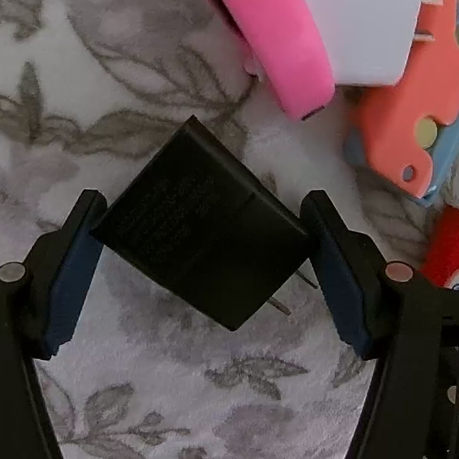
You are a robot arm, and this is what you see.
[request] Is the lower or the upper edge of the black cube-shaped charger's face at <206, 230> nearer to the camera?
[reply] The upper edge
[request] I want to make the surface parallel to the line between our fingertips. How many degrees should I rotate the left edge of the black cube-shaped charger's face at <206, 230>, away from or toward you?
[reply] Turn it away from me by 3 degrees
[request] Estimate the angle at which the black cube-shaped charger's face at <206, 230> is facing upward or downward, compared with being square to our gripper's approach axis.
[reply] Upward by 12 degrees
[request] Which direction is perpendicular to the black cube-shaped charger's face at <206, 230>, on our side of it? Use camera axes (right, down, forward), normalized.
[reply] [0.13, 0.39, -0.91]
